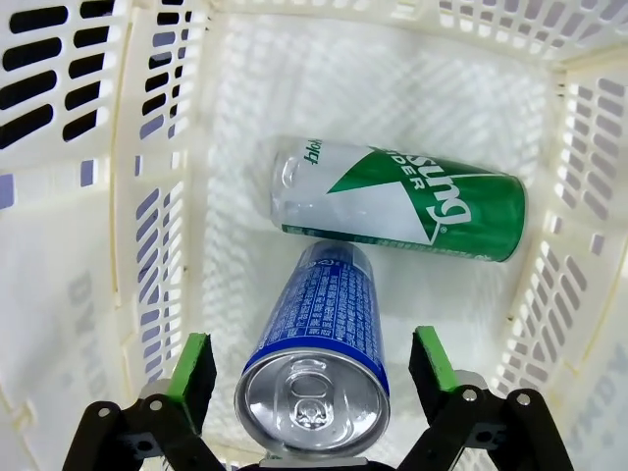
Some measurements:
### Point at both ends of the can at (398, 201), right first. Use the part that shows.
(524, 226) and (271, 181)

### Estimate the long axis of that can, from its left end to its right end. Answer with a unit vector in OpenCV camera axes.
x=0.99, y=0.16, z=-0.06

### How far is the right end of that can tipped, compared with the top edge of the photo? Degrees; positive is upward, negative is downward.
-10

